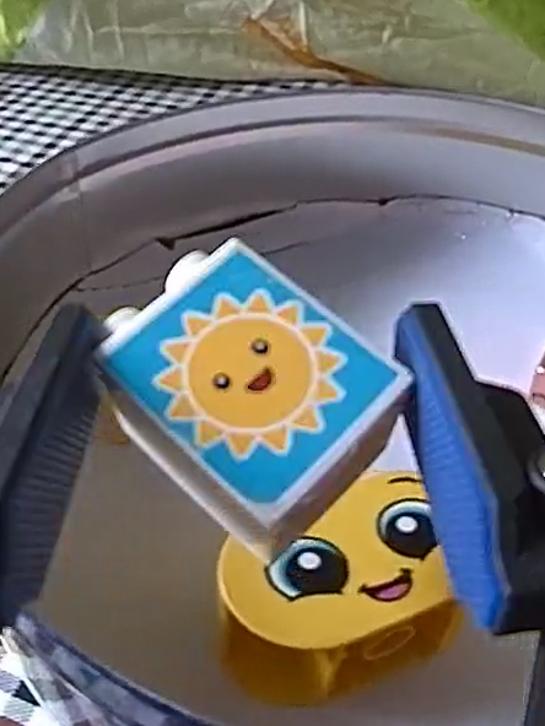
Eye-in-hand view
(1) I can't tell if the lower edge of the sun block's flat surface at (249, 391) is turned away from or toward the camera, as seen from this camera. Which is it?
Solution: Toward.
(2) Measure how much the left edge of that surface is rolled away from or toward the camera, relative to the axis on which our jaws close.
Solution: Away by 2 deg.
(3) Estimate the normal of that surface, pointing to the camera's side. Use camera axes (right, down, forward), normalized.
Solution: (0.01, -0.39, -0.92)
